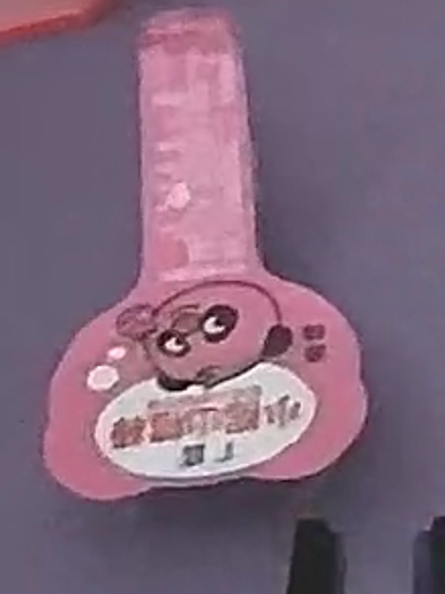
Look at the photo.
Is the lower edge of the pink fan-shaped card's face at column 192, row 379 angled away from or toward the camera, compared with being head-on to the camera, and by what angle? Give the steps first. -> Normal (right, down, forward): (-0.20, -0.61, -0.76)
Result: toward by 35°
